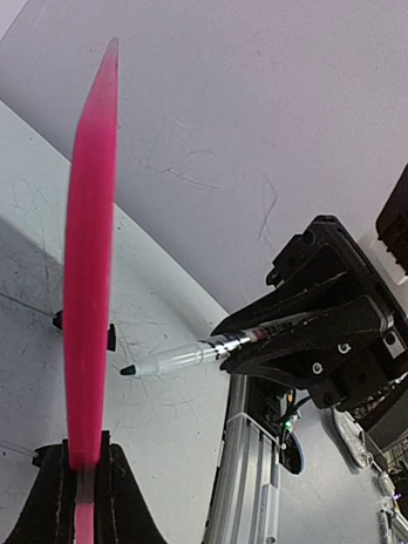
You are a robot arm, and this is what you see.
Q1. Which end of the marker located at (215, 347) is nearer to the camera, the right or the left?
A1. left

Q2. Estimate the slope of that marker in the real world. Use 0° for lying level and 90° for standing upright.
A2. 25 deg

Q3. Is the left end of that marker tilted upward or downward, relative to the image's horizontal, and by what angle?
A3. down by 18 deg

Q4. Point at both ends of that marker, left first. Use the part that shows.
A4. (121, 374) and (309, 315)

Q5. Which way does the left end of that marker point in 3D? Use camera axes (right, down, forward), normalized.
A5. [-0.77, 0.13, -0.62]

